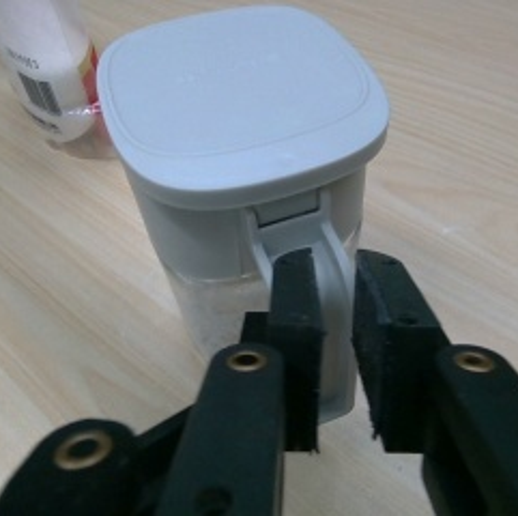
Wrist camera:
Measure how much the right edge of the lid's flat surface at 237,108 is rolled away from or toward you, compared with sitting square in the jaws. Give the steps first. Normal (right, down, forward): [-0.06, -0.61, -0.79]
Line between the fingertips: [1.00, 0.01, -0.07]
Result: 1 deg toward
